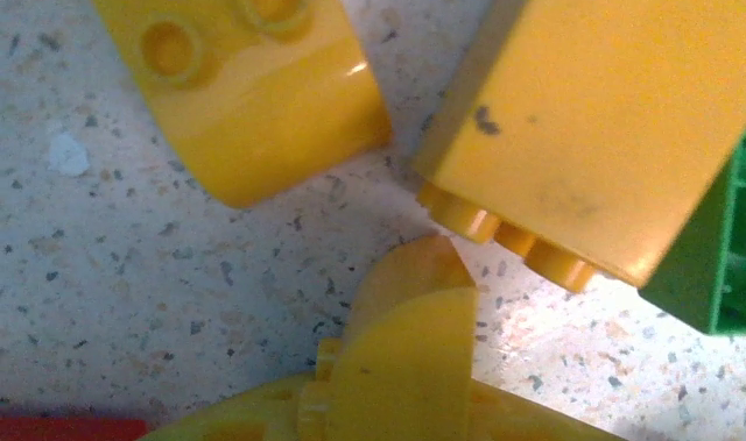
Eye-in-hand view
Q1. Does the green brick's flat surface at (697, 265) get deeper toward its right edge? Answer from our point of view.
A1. Nope.

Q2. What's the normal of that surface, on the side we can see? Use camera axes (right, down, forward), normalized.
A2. (-1.00, 0.06, -0.06)

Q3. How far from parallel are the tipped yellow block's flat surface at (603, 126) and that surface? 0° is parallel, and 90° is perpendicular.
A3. 87 degrees.

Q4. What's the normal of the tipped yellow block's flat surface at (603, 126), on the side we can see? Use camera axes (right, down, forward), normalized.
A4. (0.01, 0.19, -0.98)

